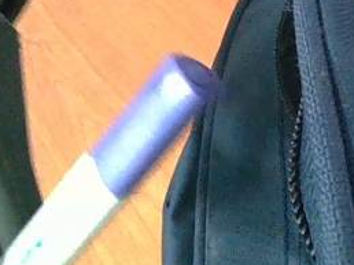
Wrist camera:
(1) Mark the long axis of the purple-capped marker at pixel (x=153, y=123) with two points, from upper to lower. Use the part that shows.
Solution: (x=200, y=63) and (x=103, y=188)
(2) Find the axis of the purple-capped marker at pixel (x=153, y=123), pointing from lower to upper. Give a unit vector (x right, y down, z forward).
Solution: x=0.52, y=-0.67, z=-0.53
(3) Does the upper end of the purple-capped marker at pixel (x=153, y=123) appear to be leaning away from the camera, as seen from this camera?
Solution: No
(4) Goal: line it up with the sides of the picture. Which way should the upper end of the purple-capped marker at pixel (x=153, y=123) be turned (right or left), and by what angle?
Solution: Turn it 38° left
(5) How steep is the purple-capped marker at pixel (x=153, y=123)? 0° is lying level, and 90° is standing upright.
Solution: 19°
